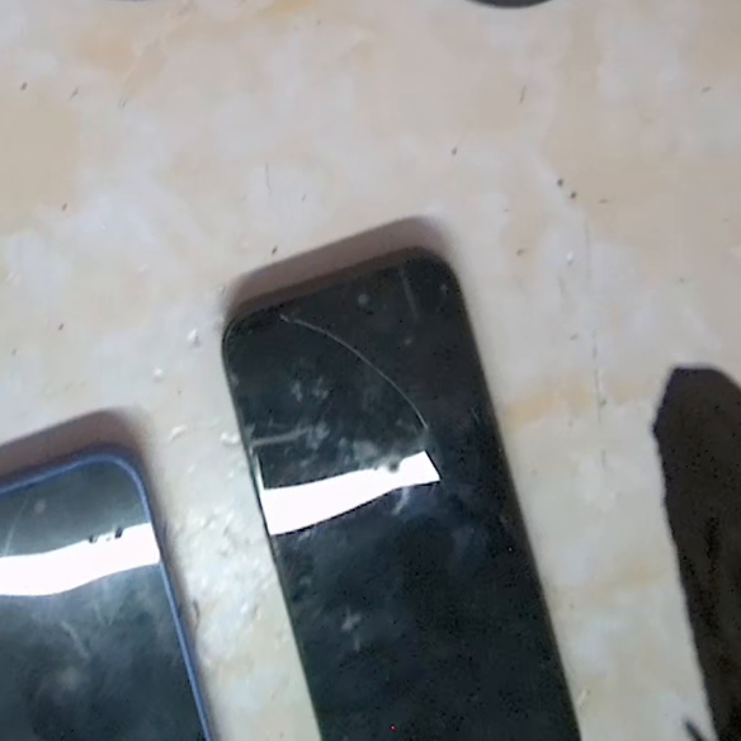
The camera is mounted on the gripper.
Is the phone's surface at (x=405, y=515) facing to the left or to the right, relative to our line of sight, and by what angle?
13° right.
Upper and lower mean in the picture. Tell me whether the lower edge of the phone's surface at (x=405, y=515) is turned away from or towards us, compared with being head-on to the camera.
Away.
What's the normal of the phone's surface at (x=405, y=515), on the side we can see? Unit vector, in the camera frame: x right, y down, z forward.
[0.17, 0.36, -0.92]
